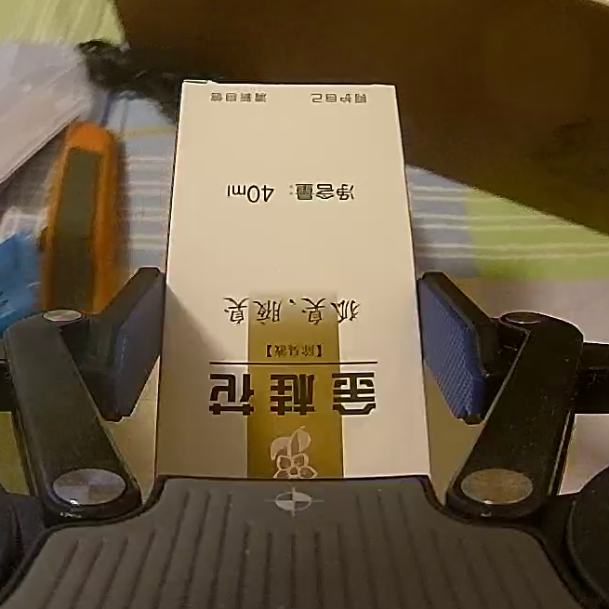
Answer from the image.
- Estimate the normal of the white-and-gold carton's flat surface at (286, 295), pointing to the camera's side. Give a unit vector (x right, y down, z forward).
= (0.03, -0.32, -0.95)
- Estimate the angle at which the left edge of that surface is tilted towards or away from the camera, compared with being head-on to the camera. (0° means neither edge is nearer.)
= 1 degree towards
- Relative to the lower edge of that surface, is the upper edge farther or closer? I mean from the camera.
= farther
